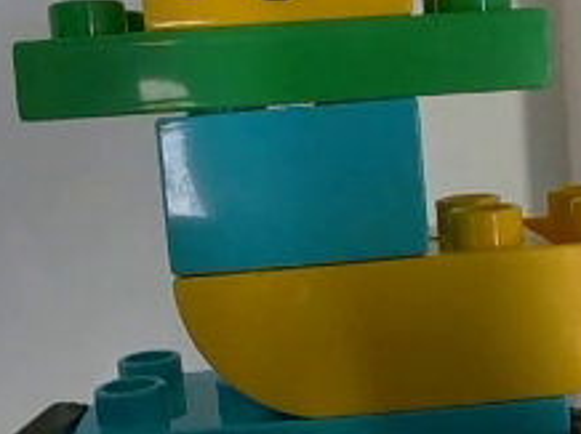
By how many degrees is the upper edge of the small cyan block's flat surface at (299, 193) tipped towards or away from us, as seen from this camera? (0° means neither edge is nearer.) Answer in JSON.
{"direction": "towards", "degrees": 5}
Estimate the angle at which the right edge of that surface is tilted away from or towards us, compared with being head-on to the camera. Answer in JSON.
{"direction": "towards", "degrees": 1}
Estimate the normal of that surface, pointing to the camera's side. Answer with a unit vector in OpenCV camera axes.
(-0.03, 0.11, -0.99)
